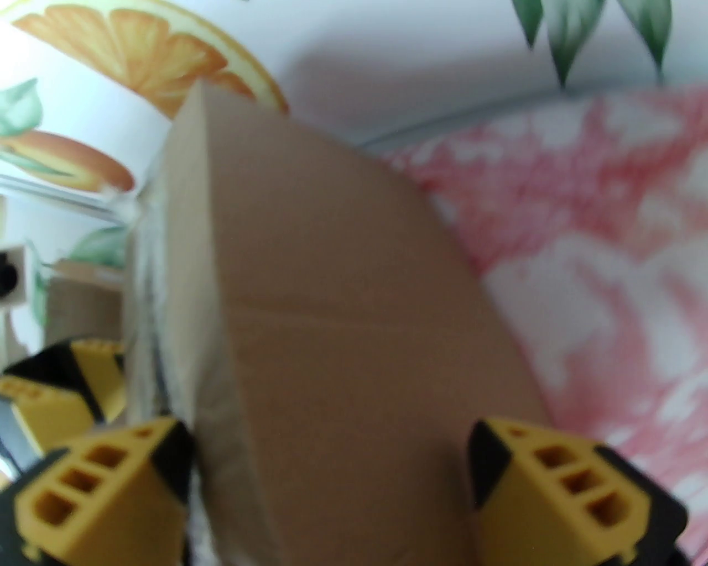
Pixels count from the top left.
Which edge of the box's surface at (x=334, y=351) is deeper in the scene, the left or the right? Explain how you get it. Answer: Normal (right, down, forward): (0.59, -0.56, -0.58)
Result: right
